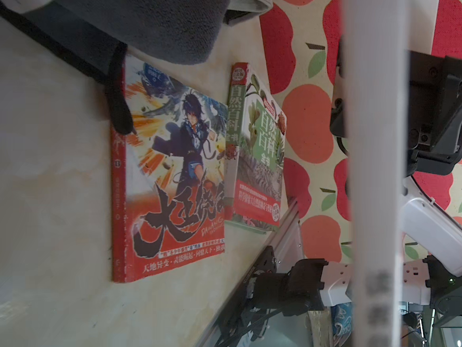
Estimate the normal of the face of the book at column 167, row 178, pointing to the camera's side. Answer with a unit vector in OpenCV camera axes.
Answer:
x=0.85, y=-0.03, z=-0.53
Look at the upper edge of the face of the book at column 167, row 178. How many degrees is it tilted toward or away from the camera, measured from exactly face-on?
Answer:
2 degrees away
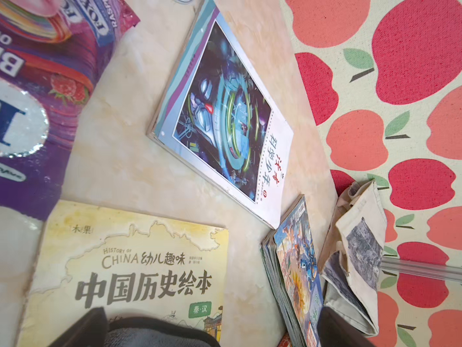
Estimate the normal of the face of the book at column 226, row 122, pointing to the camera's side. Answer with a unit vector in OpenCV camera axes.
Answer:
x=0.78, y=-0.10, z=-0.61
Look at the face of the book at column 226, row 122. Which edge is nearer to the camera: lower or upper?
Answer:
lower
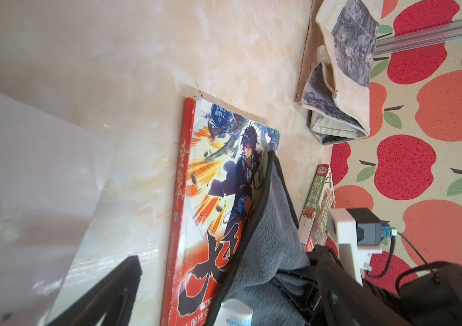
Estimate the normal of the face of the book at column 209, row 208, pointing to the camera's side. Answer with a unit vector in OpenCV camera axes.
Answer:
x=0.73, y=0.09, z=-0.68
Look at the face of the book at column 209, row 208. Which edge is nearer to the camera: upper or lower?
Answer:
upper
